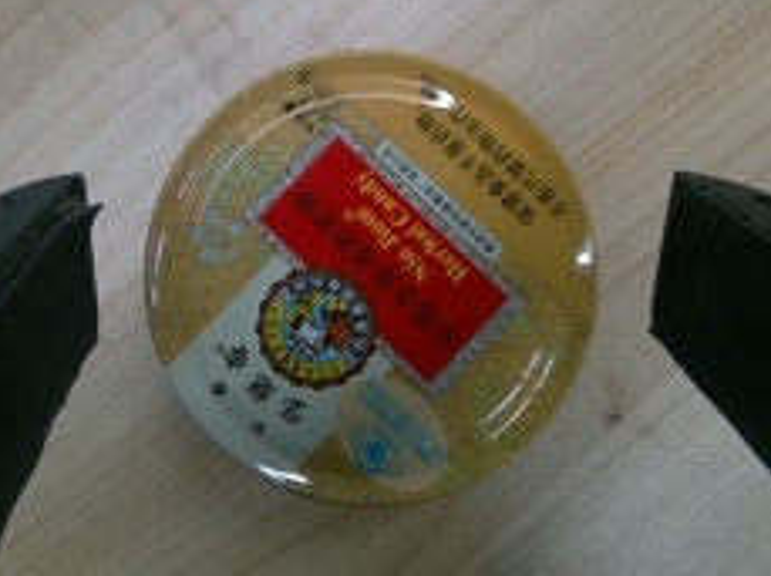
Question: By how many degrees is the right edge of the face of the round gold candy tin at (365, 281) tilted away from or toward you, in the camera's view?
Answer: 2° away.

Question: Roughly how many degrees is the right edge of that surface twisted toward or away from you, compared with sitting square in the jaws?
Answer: 3° toward.

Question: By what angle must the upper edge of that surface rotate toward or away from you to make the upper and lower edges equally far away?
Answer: Turn it 4° away from me.

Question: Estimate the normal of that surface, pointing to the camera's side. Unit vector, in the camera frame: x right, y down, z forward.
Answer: x=0.06, y=0.08, z=-0.99

